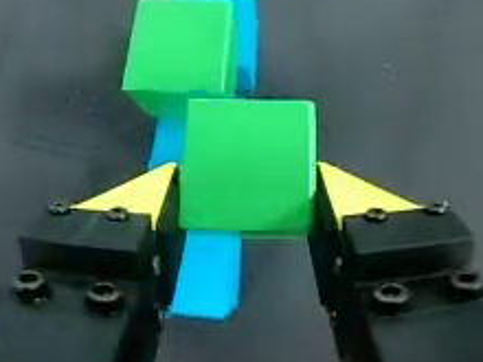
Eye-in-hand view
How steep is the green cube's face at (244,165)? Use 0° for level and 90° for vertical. 2°
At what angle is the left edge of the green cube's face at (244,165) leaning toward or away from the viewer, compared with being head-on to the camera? 3° away from the viewer
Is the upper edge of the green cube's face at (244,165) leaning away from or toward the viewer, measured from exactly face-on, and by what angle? 9° away from the viewer
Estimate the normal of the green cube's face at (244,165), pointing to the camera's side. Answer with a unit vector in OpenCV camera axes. [-0.06, -0.12, -0.99]
